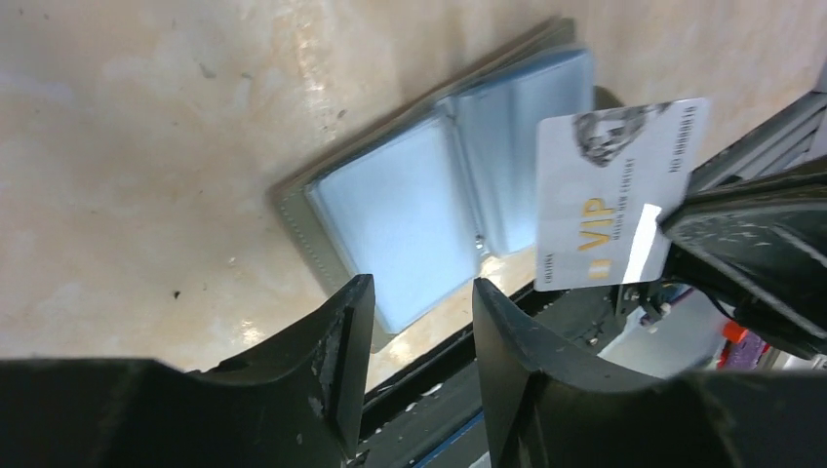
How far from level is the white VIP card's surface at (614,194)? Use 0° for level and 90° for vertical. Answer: 34 degrees.
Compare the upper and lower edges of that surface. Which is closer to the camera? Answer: Upper.
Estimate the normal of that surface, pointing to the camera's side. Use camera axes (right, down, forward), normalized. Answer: [0.00, 0.55, -0.84]
